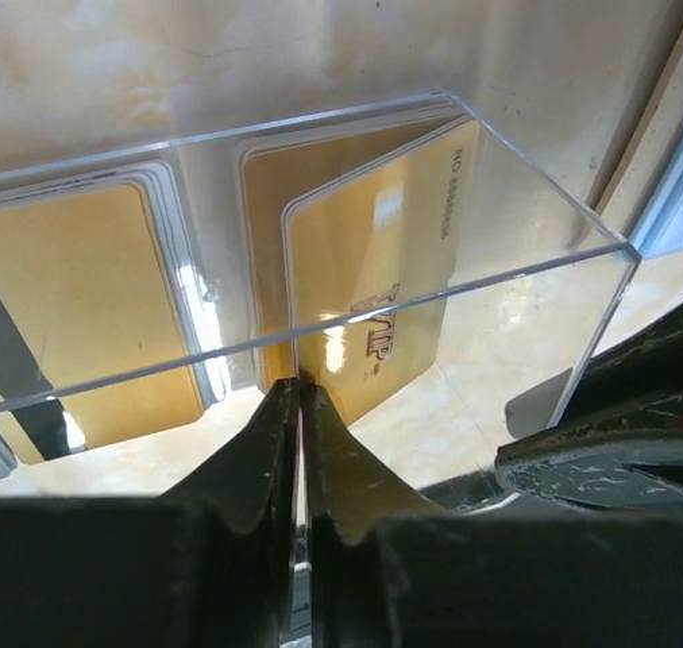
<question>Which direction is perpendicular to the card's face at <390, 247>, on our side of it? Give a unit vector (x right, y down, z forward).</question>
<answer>[0.41, 0.38, -0.83]</answer>
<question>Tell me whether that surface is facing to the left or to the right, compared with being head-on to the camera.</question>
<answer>right</answer>
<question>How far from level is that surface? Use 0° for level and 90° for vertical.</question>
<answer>21 degrees</answer>
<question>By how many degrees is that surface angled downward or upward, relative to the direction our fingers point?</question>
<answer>26 degrees up</answer>
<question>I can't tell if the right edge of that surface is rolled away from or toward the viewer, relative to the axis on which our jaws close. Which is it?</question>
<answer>away</answer>
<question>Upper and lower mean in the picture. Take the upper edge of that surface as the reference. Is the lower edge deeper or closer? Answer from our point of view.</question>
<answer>deeper</answer>
